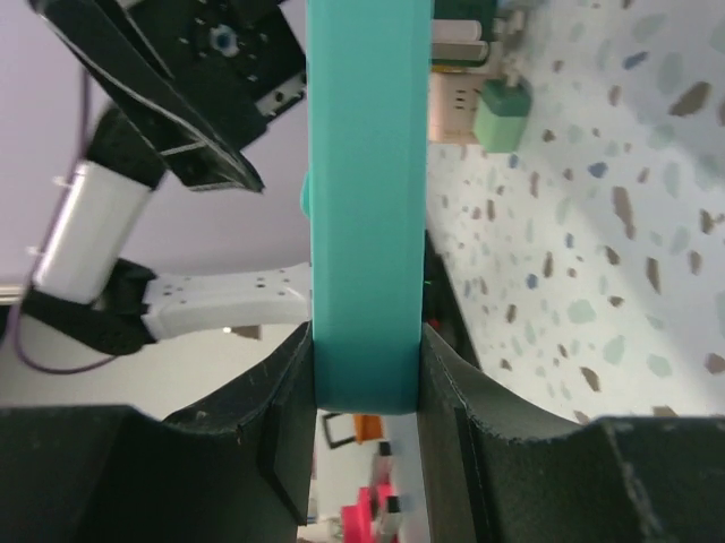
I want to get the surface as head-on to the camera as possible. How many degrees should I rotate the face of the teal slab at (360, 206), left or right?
Turn it right by 1°.
